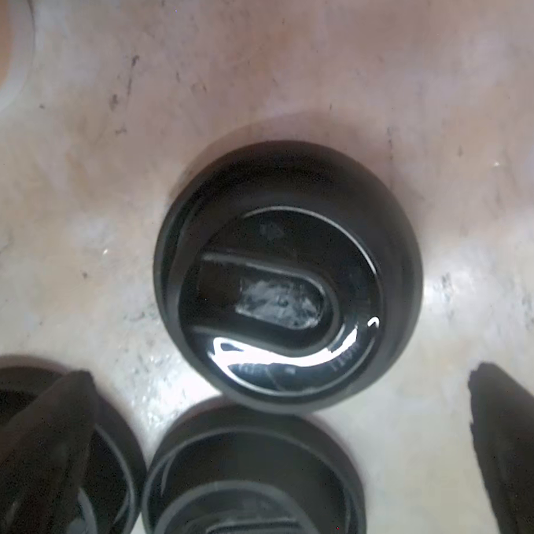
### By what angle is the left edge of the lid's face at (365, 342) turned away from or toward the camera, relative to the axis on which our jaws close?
4° away from the camera

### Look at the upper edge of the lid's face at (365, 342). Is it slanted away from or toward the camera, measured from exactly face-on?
toward the camera

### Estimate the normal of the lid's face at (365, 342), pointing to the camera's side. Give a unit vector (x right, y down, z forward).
[-0.10, 0.39, -0.91]

